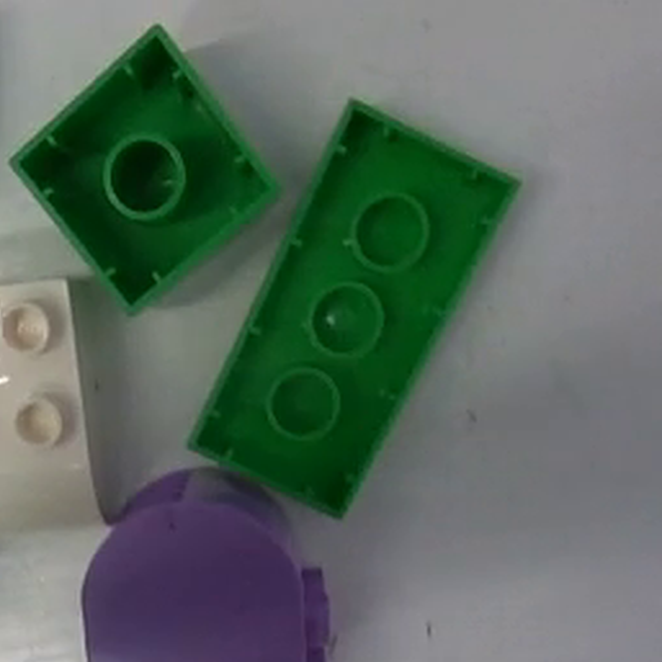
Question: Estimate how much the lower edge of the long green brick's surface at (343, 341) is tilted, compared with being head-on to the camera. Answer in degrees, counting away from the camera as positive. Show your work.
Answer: Normal (right, down, forward): [0.01, 0.02, -1.00]
Result: 2

